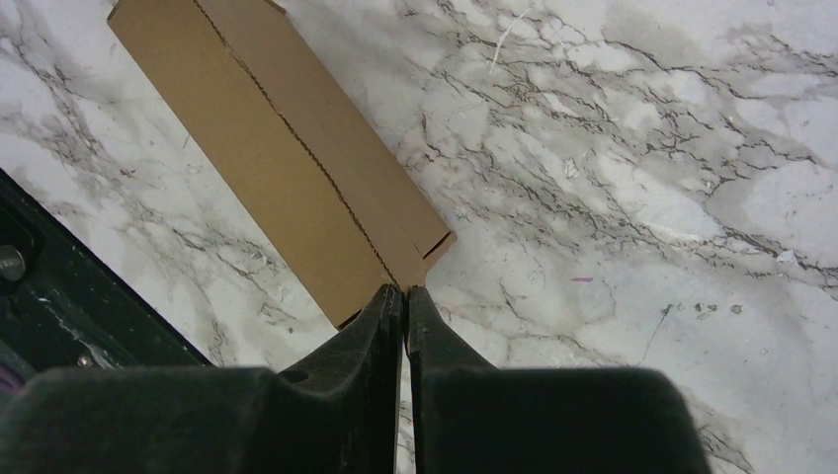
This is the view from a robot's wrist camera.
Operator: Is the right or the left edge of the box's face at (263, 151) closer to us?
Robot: right
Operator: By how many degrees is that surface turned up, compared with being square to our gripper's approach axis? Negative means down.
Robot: 39
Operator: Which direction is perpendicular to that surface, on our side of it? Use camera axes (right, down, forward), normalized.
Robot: (-0.25, 0.19, -0.95)
